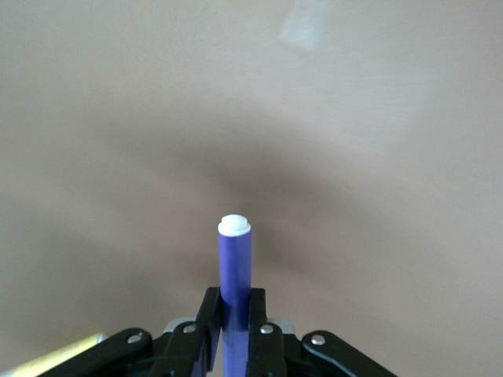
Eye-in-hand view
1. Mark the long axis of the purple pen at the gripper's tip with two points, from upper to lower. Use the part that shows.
(x=234, y=214) and (x=236, y=376)
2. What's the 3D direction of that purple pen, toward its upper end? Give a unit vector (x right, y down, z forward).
(0.00, -0.98, -0.21)
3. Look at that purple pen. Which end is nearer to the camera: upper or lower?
the upper end
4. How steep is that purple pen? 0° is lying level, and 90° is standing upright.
2 degrees
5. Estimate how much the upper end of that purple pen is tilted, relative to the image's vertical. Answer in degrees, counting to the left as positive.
1
